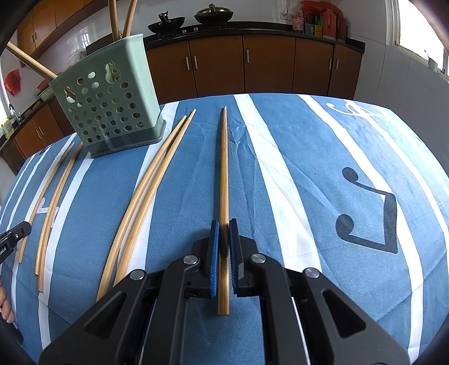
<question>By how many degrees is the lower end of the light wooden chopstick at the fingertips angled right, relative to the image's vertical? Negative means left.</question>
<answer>0</answer>
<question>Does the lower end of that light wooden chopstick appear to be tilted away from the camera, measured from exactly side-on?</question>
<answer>no</answer>
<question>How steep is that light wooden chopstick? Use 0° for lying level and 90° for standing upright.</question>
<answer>1°</answer>
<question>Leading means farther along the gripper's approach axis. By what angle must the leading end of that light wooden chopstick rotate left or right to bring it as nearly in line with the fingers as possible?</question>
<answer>0°</answer>
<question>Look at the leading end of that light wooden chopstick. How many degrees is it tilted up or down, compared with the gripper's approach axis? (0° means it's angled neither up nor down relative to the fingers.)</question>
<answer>34° up</answer>
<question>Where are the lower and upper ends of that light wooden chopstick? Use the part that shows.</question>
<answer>(224, 314) and (224, 105)</answer>
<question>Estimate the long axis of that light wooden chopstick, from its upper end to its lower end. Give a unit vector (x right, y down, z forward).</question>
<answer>x=0.00, y=0.75, z=-0.66</answer>
